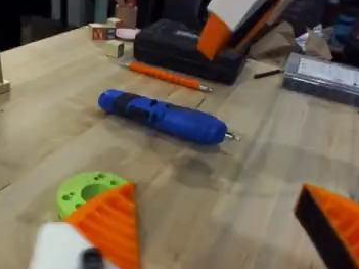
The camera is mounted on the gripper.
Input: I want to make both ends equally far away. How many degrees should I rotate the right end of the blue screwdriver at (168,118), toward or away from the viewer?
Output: Turn it away from the viewer by 17°
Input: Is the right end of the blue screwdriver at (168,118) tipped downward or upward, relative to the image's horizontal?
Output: Down
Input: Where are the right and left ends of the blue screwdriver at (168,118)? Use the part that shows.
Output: (239,140) and (99,97)
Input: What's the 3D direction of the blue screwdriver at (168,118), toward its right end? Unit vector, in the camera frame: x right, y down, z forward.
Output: [0.92, 0.30, -0.25]
